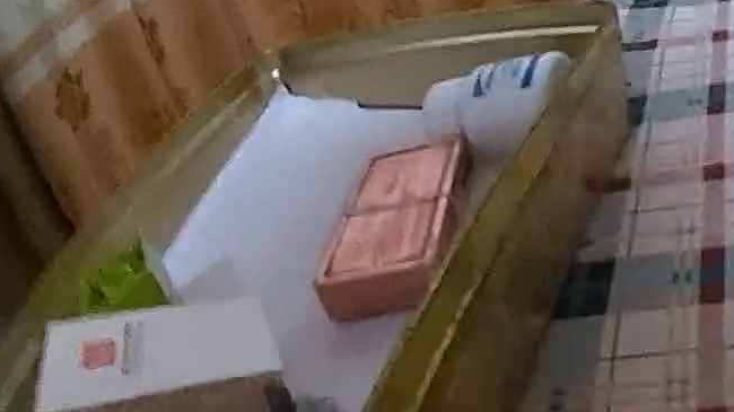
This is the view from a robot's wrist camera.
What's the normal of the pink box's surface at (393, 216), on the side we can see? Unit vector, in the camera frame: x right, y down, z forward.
[-0.35, -0.79, -0.51]
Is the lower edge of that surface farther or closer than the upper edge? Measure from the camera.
closer
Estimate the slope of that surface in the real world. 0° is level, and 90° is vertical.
8°
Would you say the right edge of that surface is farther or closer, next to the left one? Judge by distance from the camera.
closer
